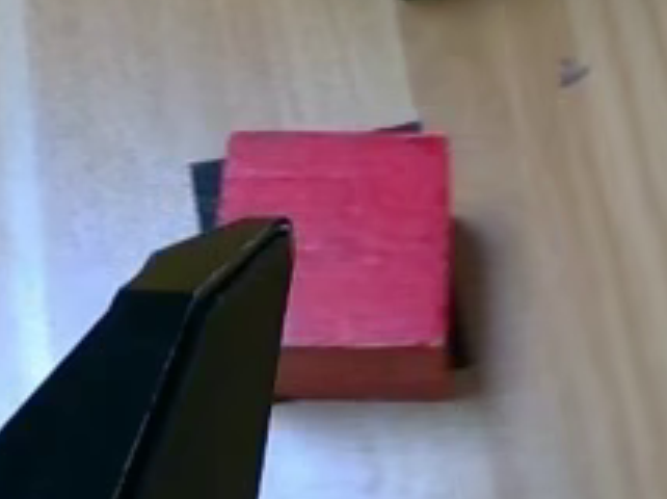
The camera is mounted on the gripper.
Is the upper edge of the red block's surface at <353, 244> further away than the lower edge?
yes
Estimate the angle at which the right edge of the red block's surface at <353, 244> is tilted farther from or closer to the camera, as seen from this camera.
5 deg closer to the camera
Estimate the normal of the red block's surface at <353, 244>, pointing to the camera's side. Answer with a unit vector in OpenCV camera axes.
x=-0.09, y=-0.34, z=-0.93
